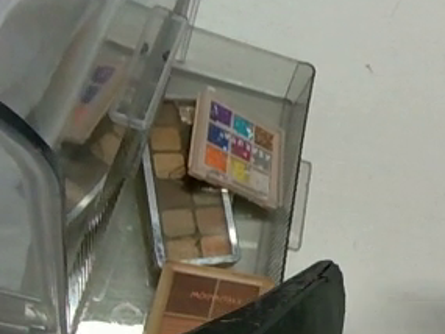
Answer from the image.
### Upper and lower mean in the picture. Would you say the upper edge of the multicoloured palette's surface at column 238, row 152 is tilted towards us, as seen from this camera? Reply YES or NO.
NO

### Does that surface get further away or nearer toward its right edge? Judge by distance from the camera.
further away

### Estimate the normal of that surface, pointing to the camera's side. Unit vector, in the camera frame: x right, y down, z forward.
(0.63, -0.40, -0.67)

